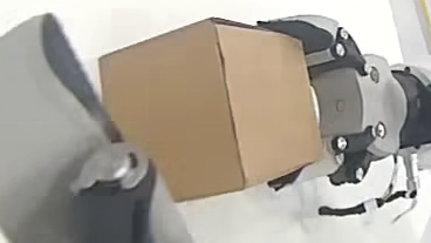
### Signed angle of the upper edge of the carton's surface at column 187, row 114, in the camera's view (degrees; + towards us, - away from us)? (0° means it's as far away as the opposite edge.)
7

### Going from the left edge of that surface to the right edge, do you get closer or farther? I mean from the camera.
Closer

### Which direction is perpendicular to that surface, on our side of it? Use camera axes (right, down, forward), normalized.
x=-0.49, y=0.12, z=-0.86

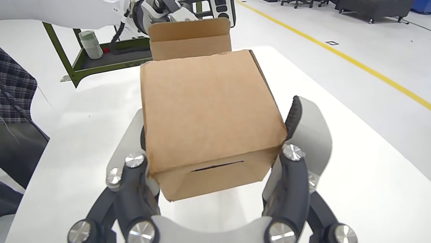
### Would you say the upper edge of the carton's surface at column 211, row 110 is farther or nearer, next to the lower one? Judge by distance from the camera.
Farther

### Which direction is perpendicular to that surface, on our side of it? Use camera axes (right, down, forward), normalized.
x=0.01, y=-0.46, z=-0.89

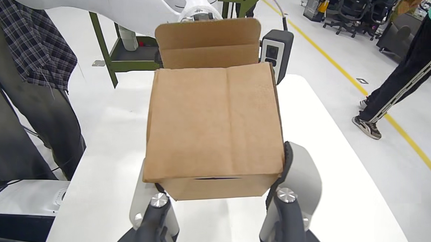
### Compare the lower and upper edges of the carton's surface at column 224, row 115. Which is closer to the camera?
The lower edge

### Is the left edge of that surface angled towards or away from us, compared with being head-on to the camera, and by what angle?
Away from us by 2°

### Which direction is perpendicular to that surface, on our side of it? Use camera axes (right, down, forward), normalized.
x=-0.07, y=-0.44, z=-0.89

